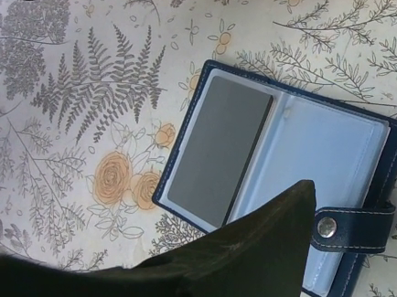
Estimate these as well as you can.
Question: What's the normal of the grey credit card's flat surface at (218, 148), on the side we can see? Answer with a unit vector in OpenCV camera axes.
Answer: (-0.75, -0.14, -0.65)

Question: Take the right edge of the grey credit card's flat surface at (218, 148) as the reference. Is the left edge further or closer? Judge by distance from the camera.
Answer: Further

